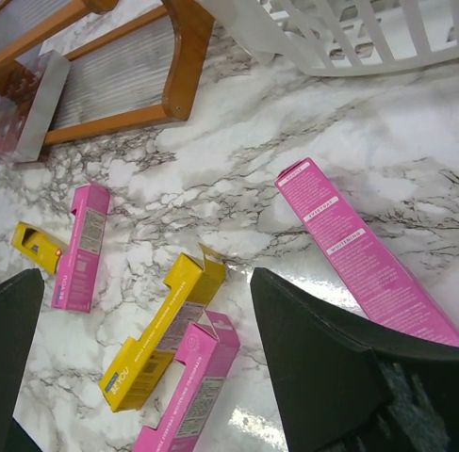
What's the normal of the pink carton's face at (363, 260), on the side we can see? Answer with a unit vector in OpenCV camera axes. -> [-0.49, -0.32, -0.81]
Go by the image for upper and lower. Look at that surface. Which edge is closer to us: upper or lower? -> The lower edge.
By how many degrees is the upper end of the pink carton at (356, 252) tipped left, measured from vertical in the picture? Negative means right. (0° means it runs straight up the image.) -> 39
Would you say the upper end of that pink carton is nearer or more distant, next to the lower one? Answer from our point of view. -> More distant.
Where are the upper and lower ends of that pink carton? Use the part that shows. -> (288, 167) and (438, 354)
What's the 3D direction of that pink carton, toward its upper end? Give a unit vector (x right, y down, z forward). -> [-0.42, -0.73, 0.54]
